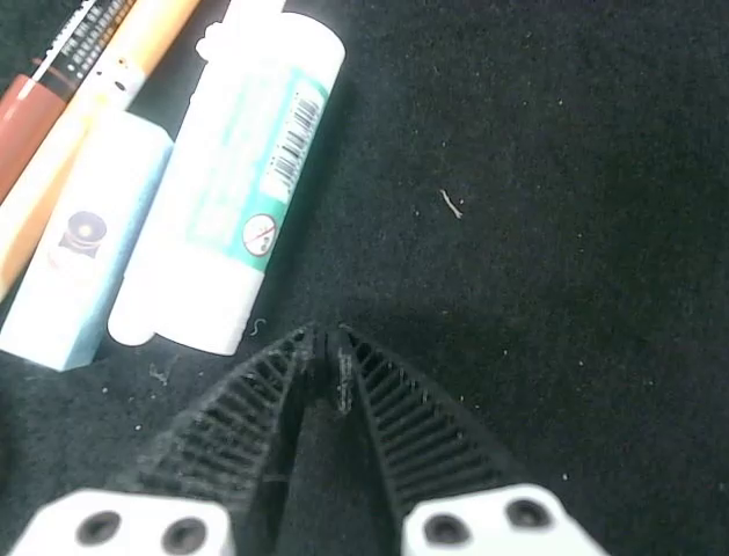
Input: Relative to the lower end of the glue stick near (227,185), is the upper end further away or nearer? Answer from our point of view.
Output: Further away
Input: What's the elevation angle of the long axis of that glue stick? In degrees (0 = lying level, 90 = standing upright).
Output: 0°
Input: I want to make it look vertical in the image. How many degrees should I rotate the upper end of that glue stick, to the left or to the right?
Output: Turn it to the left by 21°
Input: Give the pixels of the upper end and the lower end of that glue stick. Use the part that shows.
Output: (295,9) and (160,355)
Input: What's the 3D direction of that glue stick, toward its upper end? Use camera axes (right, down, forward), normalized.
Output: (0.34, -0.94, 0.08)
